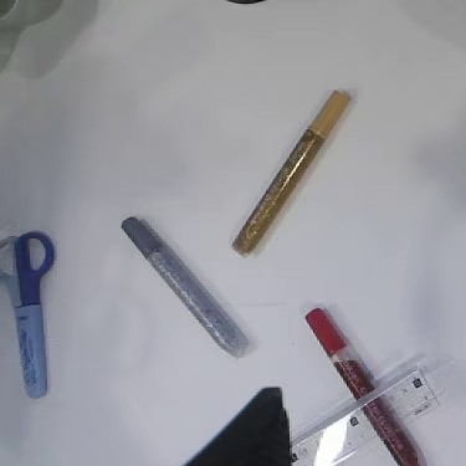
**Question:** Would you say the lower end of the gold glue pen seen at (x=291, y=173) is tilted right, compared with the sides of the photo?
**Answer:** No.

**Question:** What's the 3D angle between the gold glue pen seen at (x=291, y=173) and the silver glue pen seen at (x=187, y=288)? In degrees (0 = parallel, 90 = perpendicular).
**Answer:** 79 deg.

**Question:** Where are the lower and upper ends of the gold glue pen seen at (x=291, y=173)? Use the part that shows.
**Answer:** (x=239, y=253) and (x=344, y=92)

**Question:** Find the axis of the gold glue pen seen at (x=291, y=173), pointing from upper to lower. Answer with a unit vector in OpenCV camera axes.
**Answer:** (-0.53, 0.83, 0.15)

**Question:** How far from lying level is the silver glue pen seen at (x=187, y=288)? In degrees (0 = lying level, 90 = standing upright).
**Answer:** 1 deg.

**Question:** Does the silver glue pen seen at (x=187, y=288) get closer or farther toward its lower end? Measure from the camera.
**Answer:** Closer.

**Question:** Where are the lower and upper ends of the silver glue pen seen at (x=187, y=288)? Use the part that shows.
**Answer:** (x=244, y=353) and (x=127, y=218)

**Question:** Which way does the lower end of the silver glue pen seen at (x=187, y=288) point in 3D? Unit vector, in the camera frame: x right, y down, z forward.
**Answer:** (0.60, 0.69, -0.42)

